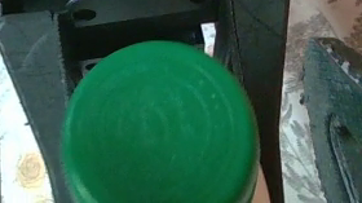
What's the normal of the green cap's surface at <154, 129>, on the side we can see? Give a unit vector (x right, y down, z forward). x=-0.01, y=-0.26, z=-0.97
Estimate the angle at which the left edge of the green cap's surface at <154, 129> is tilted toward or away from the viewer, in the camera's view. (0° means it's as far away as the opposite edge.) away by 3 deg
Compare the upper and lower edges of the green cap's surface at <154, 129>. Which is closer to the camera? lower
